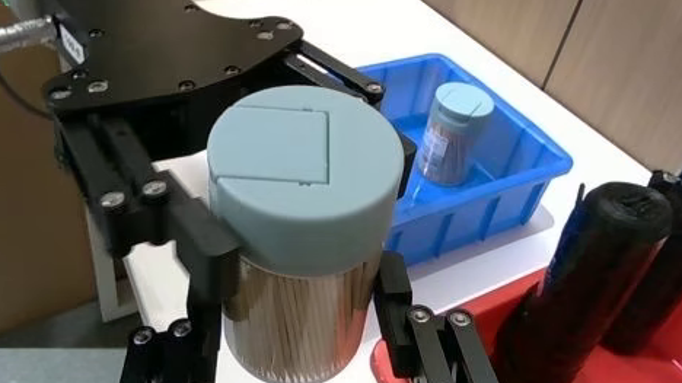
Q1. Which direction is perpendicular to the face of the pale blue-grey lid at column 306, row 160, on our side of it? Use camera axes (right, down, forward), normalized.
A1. x=0.11, y=-0.61, z=-0.78

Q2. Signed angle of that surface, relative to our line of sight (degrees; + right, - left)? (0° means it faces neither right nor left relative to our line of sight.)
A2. 5

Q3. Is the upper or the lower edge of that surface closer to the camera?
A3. The lower edge

